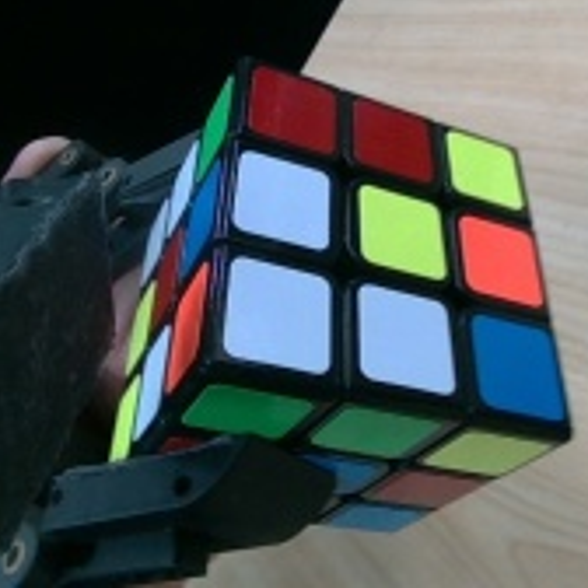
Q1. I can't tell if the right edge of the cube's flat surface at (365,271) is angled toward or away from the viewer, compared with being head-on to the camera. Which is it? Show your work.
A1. Normal (right, down, forward): [0.33, -0.47, -0.82]
Result: Away.

